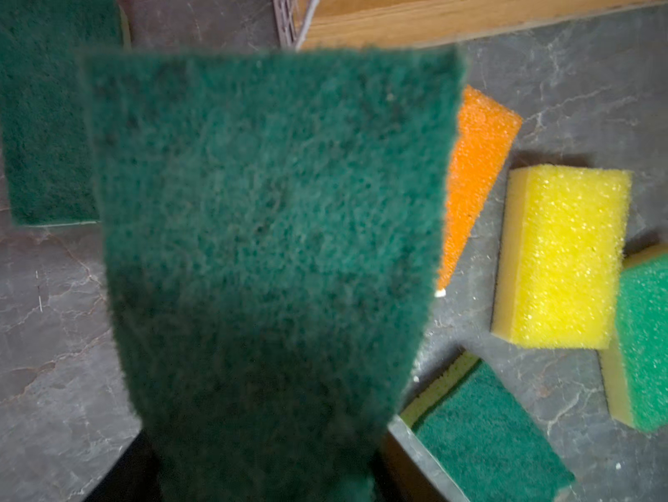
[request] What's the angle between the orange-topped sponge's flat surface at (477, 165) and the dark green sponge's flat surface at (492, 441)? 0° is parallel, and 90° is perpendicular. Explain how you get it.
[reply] Normal (right, down, forward): x=0.33, y=0.10, z=-0.94
Other normal: x=0.32, y=0.07, z=-0.94
Result: 2°
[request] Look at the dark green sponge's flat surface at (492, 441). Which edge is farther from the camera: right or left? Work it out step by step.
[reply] Normal (right, down, forward): x=0.32, y=0.07, z=-0.94
Result: the right edge
